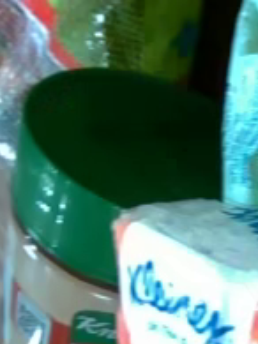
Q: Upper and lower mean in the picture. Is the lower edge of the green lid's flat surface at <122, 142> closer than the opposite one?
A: yep
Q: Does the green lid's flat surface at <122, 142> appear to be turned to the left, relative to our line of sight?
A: nope
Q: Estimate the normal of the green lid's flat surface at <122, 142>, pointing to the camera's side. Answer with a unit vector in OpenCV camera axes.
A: [0.18, -0.75, -0.63]
